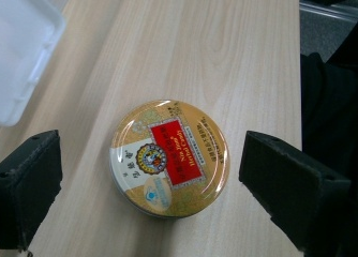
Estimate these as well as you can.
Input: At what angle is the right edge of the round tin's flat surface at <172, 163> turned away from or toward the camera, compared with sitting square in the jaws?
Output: 3 degrees away
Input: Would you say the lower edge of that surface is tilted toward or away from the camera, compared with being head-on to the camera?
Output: toward
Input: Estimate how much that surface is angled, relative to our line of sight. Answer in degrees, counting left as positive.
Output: -13
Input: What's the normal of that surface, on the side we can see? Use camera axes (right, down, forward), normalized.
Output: (0.24, -0.37, -0.90)
